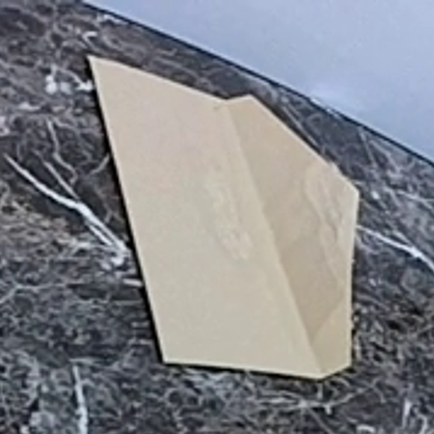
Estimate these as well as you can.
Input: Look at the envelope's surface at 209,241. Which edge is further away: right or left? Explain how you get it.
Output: Normal (right, down, forward): x=0.58, y=-0.57, z=-0.57
Result: right
